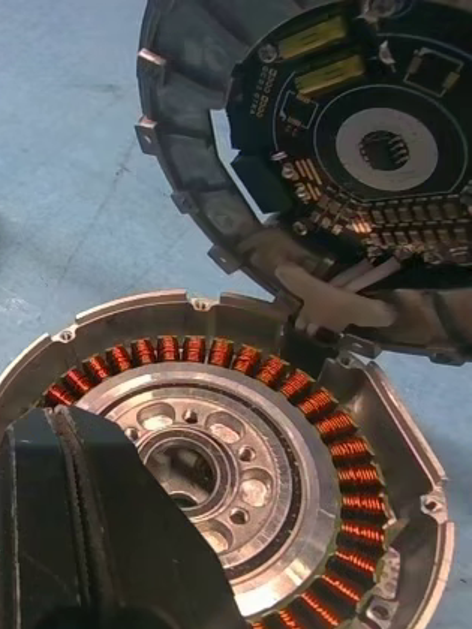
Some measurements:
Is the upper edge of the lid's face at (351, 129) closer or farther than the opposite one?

closer

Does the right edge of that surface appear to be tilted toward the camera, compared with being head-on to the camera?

yes

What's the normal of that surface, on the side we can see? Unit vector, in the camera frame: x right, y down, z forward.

(-0.54, 0.68, -0.50)

